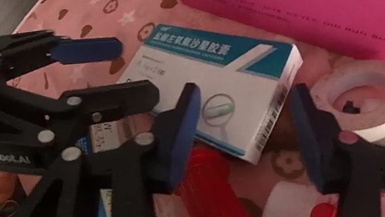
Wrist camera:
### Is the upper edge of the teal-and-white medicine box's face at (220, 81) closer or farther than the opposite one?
Farther

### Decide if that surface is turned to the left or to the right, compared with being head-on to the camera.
Left

